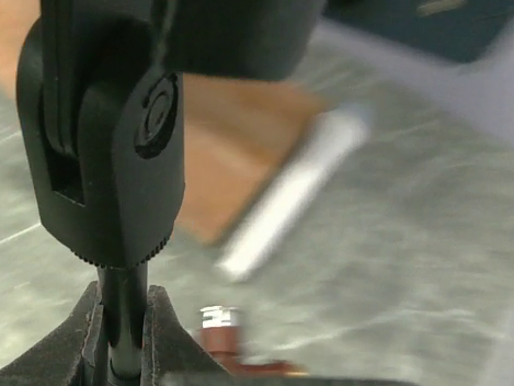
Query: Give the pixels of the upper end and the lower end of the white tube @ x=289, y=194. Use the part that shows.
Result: x=359, y=104 and x=225, y=275
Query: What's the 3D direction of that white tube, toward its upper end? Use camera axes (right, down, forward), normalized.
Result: [0.55, -0.69, 0.48]
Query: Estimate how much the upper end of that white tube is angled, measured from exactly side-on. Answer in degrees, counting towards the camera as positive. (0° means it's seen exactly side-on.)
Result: -32
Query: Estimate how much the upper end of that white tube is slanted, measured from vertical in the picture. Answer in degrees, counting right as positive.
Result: 38
